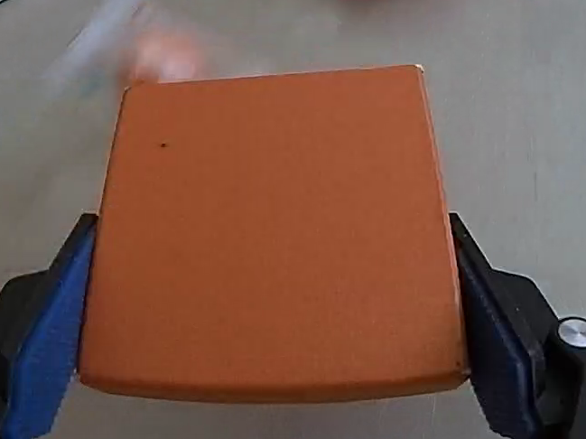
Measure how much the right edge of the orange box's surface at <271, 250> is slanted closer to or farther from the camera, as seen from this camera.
7° closer to the camera
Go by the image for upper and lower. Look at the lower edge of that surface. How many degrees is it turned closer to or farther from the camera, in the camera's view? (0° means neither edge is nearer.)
22° closer to the camera
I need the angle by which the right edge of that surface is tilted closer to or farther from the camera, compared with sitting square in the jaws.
7° closer to the camera
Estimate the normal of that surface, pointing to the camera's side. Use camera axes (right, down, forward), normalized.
(-0.08, -0.42, -0.90)
